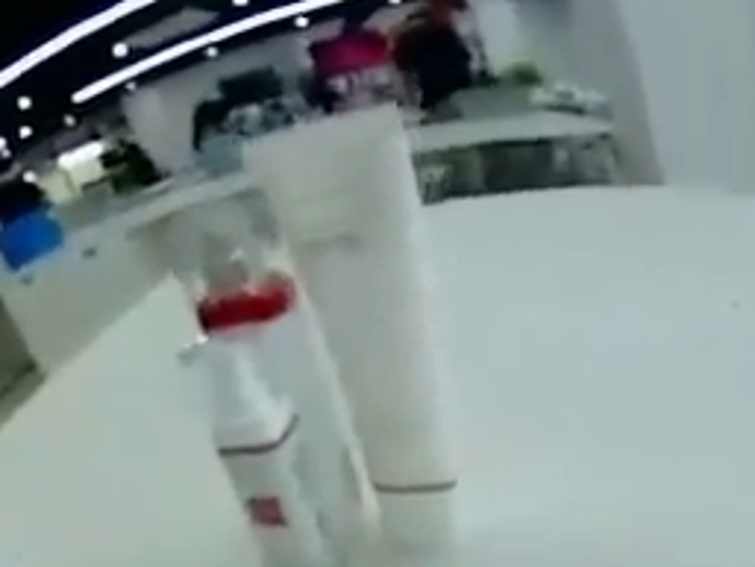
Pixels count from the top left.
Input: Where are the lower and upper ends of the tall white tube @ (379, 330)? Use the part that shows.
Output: (424, 548) and (314, 120)
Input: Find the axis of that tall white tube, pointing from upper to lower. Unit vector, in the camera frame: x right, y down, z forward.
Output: x=0.22, y=0.94, z=0.24
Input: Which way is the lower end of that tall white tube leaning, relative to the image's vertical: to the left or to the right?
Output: Right
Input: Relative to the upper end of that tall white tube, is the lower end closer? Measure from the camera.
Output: No
